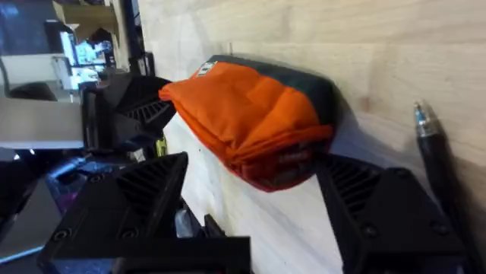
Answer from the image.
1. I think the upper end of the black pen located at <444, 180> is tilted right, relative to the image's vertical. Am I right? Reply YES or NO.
NO
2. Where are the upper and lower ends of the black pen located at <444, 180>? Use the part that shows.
<418, 102> and <476, 273>
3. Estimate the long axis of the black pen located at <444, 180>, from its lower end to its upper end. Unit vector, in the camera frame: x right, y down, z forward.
[-0.25, -0.96, 0.10]
